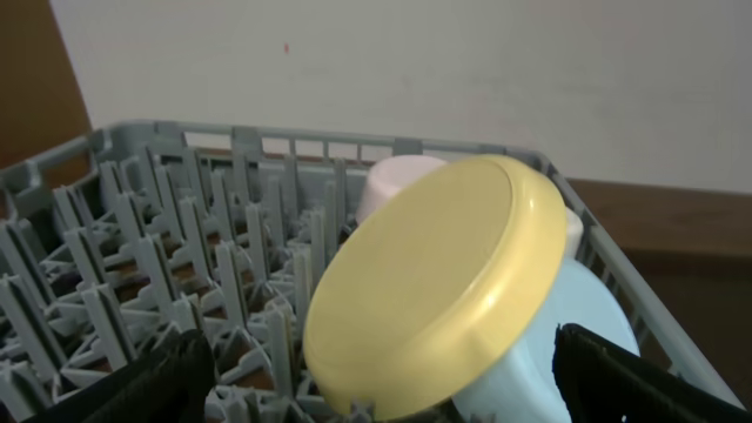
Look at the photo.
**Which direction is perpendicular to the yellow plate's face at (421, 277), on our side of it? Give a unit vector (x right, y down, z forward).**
(-0.64, -0.68, -0.36)

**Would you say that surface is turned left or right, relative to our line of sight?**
Left.

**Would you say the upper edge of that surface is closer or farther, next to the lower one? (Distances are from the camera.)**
Farther.

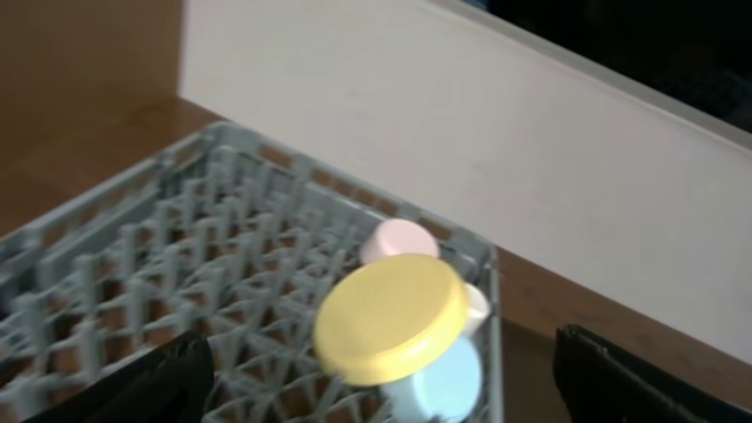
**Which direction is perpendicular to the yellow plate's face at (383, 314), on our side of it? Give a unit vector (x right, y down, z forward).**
(-0.37, -0.82, -0.44)

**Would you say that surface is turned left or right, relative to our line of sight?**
Left.

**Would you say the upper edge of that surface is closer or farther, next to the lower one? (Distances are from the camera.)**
Farther.

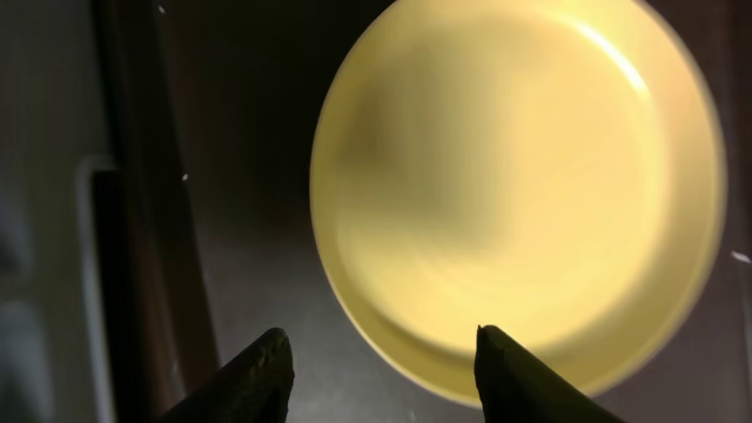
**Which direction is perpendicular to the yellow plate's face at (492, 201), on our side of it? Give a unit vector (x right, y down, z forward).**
(0.14, 0.05, -0.99)

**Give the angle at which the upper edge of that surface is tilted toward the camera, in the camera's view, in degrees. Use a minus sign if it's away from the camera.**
2

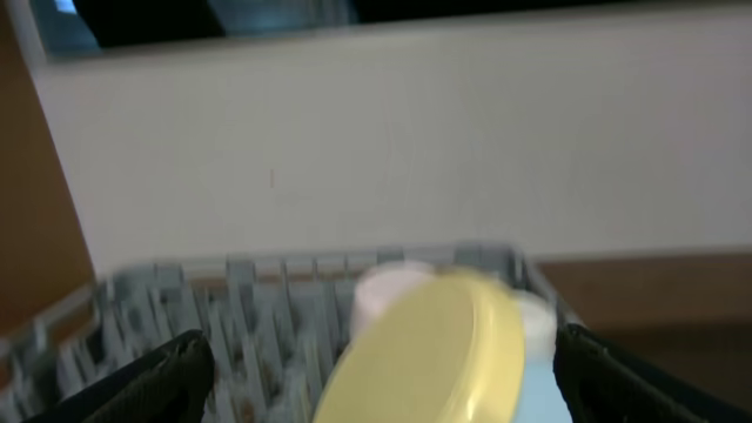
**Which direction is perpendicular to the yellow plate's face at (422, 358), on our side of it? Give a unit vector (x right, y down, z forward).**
(-0.71, -0.67, -0.22)

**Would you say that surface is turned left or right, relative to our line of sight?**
Left.

